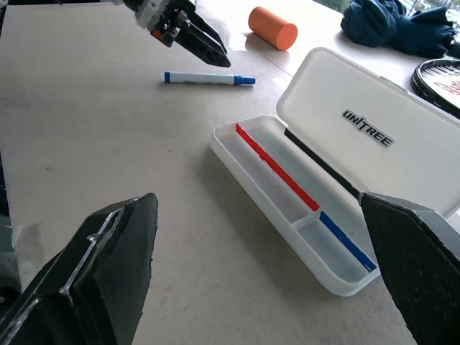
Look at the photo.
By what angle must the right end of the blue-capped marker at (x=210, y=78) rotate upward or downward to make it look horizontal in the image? Turn it up by 3 deg
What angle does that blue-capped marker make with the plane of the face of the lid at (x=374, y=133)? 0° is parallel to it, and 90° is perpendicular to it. 60 deg
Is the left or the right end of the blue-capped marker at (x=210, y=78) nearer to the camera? Left
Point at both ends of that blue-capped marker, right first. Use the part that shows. (x=255, y=81) and (x=164, y=76)
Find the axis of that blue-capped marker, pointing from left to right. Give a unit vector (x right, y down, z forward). (0.97, -0.02, 0.26)
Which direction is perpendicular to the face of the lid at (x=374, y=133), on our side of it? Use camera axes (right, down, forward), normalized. (-0.71, 0.05, -0.70)
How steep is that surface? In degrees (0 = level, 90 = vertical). 67 deg
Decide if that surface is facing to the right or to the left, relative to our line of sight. Left
